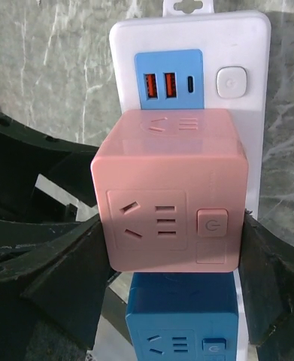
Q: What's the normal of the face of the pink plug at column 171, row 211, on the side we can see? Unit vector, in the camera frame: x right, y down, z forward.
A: [-0.13, 0.48, -0.87]
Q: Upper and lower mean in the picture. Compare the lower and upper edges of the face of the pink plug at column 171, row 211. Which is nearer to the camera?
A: The upper edge
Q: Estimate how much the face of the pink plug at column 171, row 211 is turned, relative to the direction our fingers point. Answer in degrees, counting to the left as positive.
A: 1
